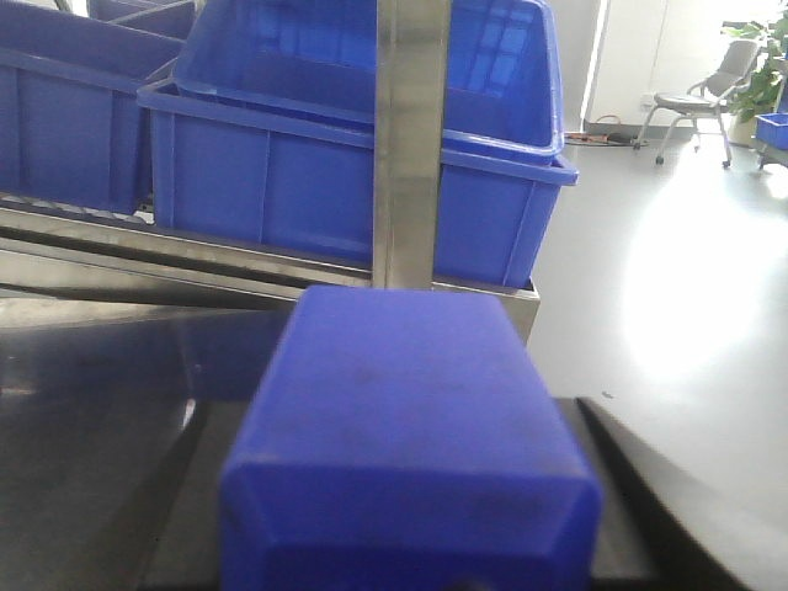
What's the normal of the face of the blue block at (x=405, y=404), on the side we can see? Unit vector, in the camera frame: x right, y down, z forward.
[0.05, -0.91, -0.40]

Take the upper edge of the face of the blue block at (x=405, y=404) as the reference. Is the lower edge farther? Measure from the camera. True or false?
False.

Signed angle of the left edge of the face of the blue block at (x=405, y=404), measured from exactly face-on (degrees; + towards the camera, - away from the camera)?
6

